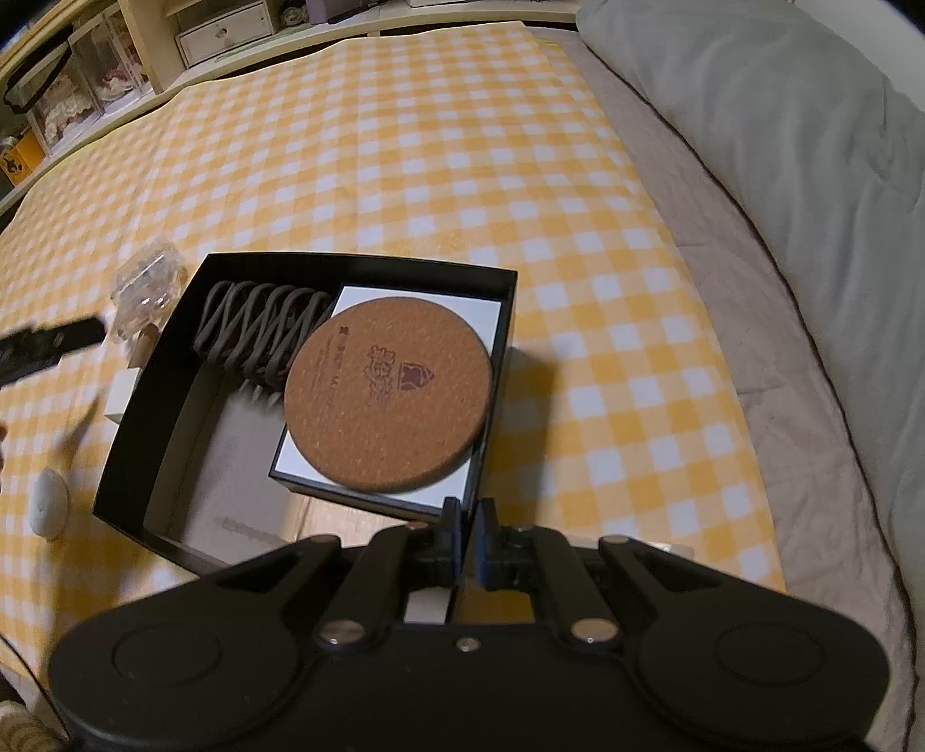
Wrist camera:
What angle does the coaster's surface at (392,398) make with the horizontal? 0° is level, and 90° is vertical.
3°
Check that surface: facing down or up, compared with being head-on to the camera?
up
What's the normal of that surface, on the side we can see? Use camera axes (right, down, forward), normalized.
(-0.06, -0.47, -0.88)
